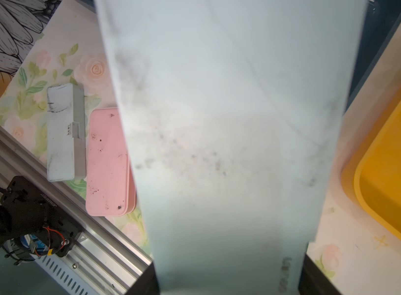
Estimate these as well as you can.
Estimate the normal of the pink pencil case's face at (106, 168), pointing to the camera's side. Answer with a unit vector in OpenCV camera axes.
(-0.30, -0.09, -0.95)
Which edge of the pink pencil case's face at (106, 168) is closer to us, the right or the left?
right
